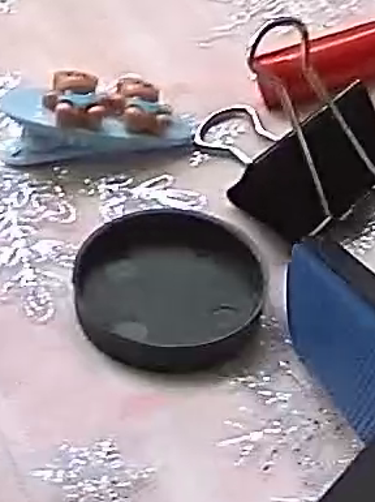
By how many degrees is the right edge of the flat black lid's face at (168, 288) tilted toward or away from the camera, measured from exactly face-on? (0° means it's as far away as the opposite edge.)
away by 3°
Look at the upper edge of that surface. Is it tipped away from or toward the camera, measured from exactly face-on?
away
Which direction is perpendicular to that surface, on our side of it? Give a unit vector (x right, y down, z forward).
[0.05, -0.67, -0.74]
